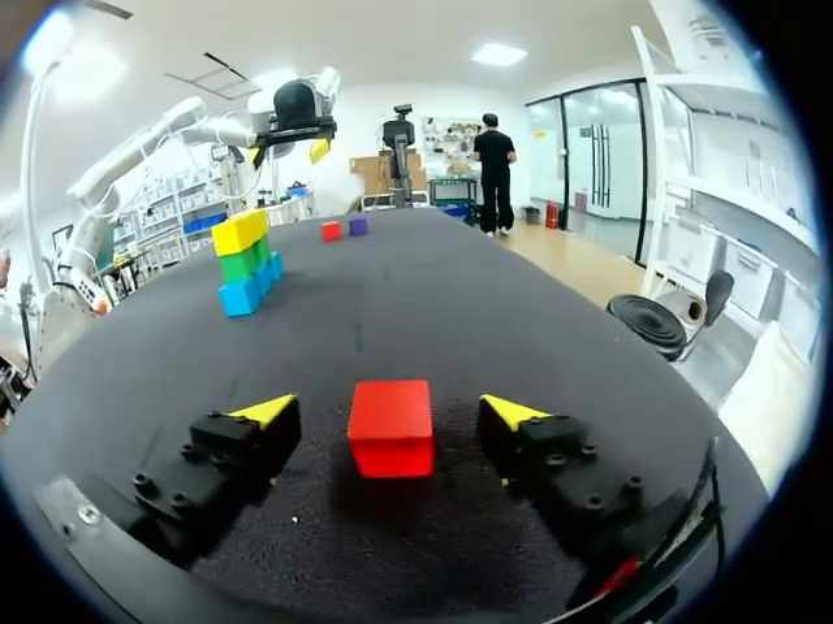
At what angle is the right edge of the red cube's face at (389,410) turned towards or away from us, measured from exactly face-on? Towards by 5 degrees.
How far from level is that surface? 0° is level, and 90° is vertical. 2 degrees.
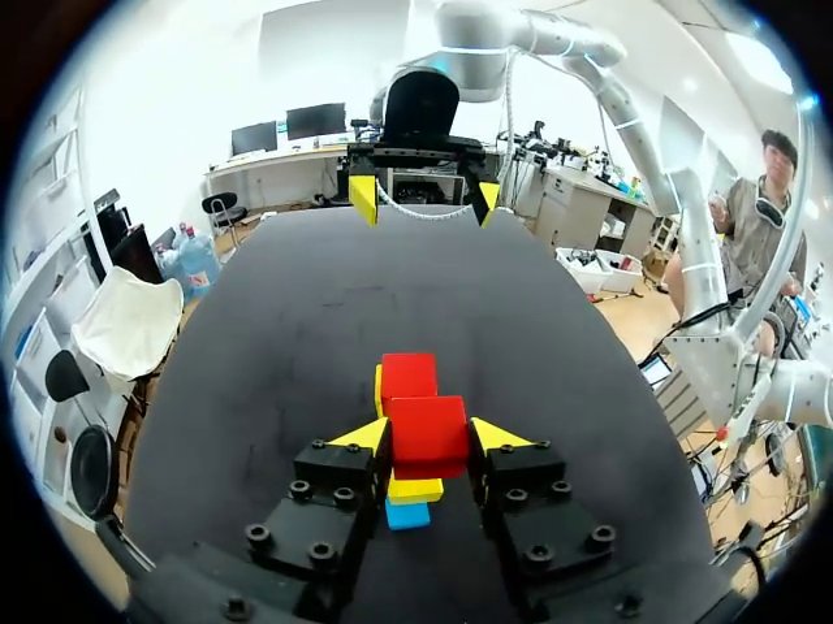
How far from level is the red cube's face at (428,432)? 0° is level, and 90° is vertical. 4 degrees.
